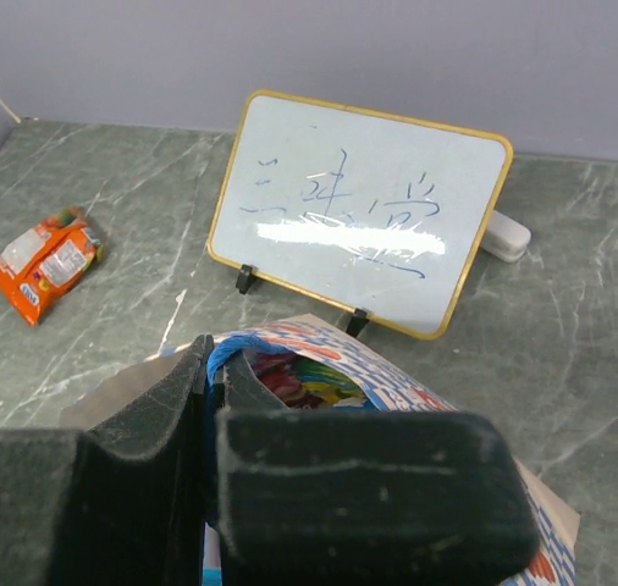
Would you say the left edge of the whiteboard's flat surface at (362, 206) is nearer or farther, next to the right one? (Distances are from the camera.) farther
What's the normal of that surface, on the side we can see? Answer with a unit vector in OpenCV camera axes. x=-0.34, y=0.06, z=-0.94
